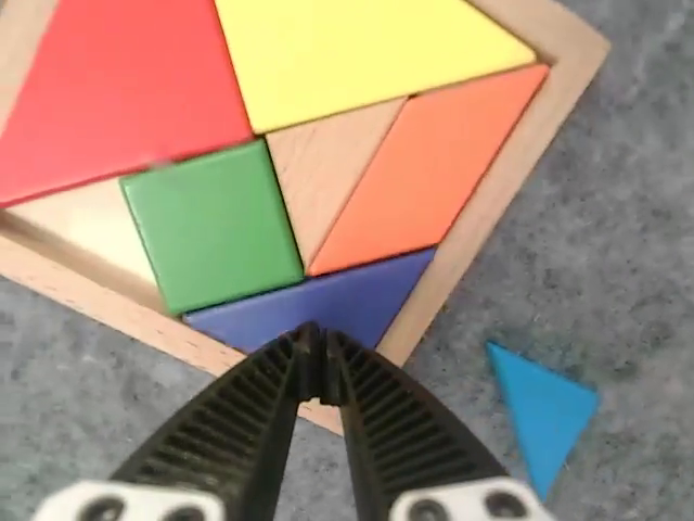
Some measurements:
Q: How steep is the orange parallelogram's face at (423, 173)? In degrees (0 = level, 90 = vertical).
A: 1 degree
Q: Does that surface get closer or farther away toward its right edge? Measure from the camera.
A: farther away
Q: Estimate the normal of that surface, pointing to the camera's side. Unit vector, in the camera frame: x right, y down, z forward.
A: x=0.07, y=0.23, z=-0.97
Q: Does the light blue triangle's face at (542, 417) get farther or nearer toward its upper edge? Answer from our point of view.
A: nearer
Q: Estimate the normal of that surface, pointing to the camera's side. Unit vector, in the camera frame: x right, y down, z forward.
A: x=0.01, y=0.14, z=-0.99
